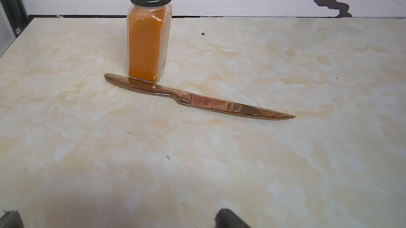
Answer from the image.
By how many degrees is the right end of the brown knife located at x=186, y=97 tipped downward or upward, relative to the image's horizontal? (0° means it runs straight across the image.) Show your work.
Ends: right x=293, y=123; left x=104, y=77
Result: 14° downward.
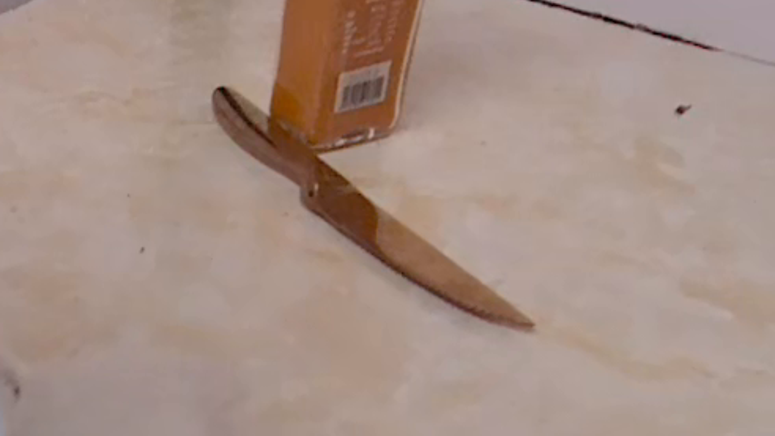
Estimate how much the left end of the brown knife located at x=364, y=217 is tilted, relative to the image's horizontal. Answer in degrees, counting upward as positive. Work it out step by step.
Ends: left x=209, y=97; right x=521, y=339
Result: 38
